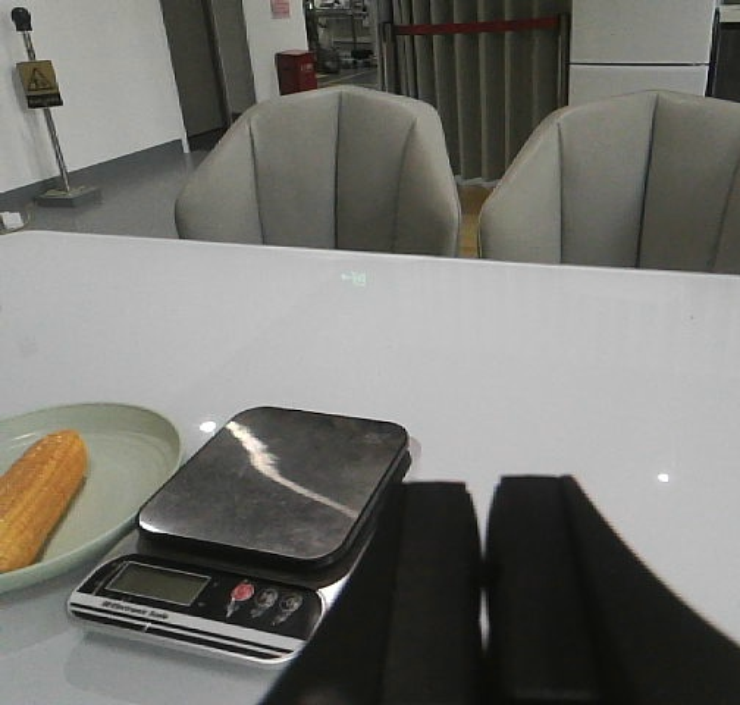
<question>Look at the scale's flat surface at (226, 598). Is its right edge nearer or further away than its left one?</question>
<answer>Nearer</answer>
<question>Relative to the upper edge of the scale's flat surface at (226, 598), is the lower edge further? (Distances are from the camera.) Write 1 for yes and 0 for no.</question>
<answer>0</answer>
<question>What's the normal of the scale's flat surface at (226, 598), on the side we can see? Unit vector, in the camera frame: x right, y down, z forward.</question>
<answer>[-0.11, -0.82, -0.55]</answer>
